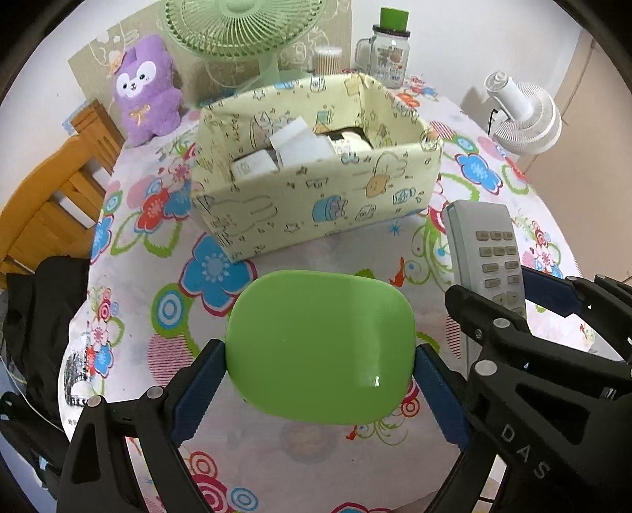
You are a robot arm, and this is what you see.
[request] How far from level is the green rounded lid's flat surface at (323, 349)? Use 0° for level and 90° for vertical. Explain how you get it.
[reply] Normal (right, down, forward): (-0.01, -0.29, -0.96)
Up: (-0.03, -0.44, -0.90)
Result: 9°
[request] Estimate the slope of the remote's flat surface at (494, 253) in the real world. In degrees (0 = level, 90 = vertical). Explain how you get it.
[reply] Normal (right, down, forward): (0.04, -0.20, -0.98)
Up: (-0.03, -0.44, -0.90)
Result: 15°
